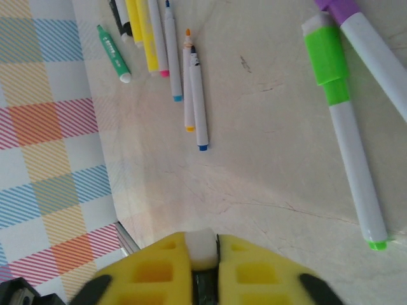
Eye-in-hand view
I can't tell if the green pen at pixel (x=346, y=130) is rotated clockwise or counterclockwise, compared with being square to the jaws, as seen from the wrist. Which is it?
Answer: counterclockwise
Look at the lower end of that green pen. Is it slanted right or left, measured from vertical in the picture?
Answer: right
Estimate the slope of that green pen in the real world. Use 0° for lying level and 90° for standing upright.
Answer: 6°
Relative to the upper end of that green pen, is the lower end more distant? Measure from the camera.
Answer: yes
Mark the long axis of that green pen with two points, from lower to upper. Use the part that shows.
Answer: (x=376, y=250) and (x=317, y=14)
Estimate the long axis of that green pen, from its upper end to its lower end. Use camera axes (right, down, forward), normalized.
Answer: (0.31, 0.94, 0.13)
